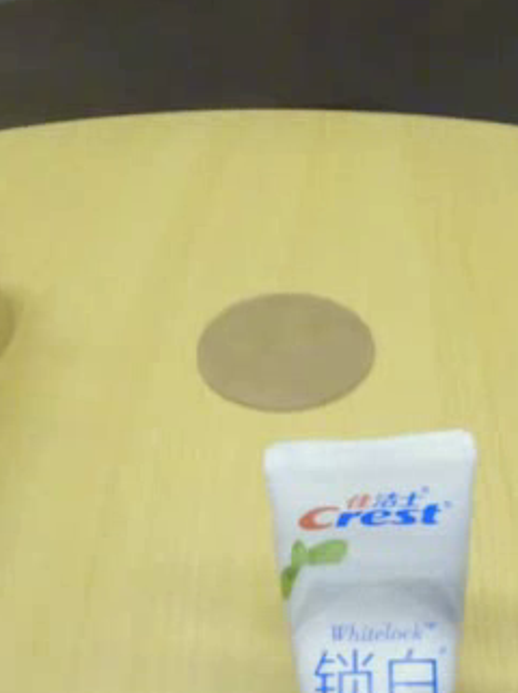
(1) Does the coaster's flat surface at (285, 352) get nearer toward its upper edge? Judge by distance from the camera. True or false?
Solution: False.
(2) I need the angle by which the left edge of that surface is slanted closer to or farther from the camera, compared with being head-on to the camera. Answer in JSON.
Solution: {"direction": "farther", "degrees": 3}
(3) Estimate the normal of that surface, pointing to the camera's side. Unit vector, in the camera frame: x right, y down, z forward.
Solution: (-0.07, -0.74, -0.67)
